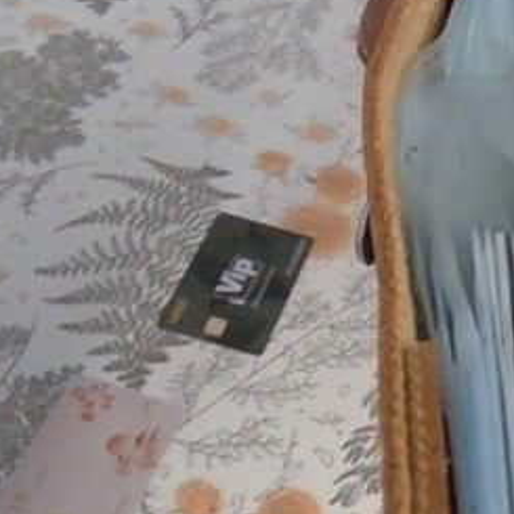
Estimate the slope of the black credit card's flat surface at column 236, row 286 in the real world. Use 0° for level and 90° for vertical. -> 0°
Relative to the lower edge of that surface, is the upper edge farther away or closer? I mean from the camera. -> farther away
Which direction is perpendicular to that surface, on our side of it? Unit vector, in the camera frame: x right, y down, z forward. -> x=0.00, y=-0.68, z=-0.73
